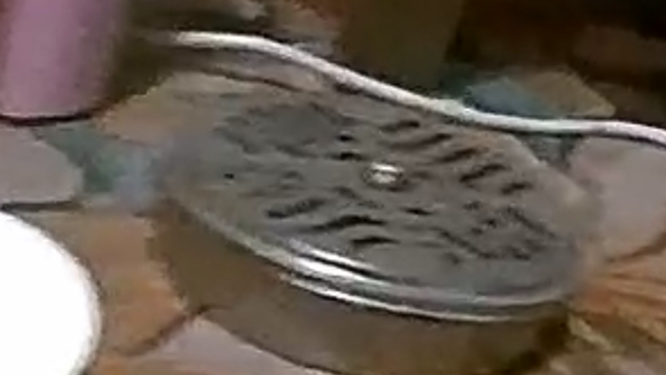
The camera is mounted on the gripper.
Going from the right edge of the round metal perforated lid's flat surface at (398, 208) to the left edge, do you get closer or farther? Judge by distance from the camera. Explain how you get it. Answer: Normal (right, down, forward): x=0.26, y=-0.85, z=-0.45
Result: Closer
